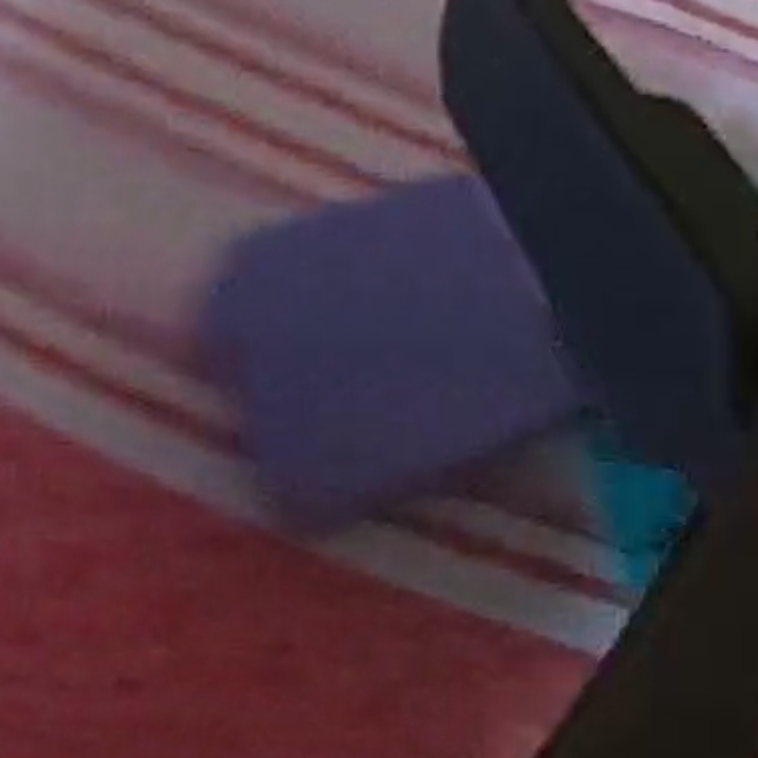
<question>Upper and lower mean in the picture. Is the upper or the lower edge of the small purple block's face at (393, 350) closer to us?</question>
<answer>the lower edge</answer>
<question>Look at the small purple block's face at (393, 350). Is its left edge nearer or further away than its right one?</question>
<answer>nearer</answer>
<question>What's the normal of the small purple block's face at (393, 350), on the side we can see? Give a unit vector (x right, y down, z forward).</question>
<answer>[0.28, -0.32, -0.91]</answer>
